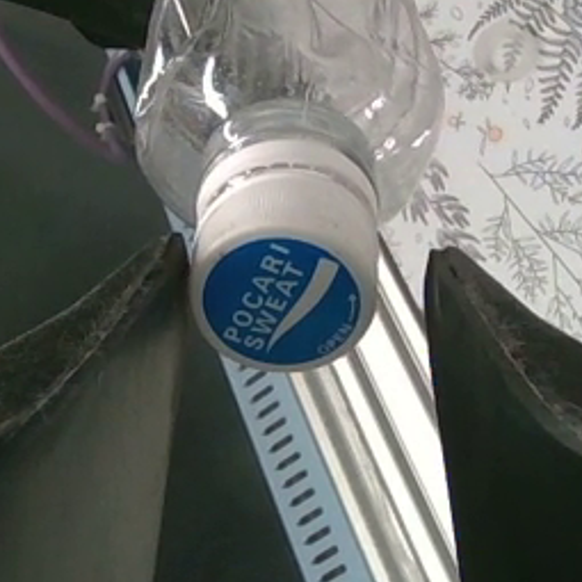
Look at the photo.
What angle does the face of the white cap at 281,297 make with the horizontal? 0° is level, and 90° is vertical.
53 degrees
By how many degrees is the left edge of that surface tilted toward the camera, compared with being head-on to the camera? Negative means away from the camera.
-5
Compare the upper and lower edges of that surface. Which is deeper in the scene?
Lower
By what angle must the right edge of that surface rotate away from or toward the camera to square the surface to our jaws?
Turn it 2 degrees away from the camera
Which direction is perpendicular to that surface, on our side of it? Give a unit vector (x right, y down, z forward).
[-0.06, 0.58, -0.81]
